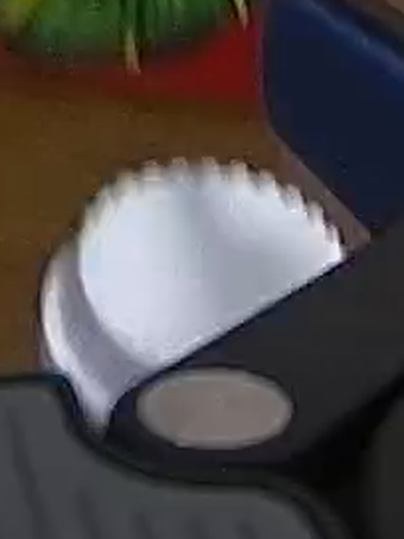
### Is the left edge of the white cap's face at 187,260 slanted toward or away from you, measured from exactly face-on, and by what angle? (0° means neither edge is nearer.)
toward me by 15°

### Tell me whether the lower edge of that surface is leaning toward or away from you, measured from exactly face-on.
toward me

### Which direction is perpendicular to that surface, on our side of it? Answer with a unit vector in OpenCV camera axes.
(0.21, -0.64, -0.74)

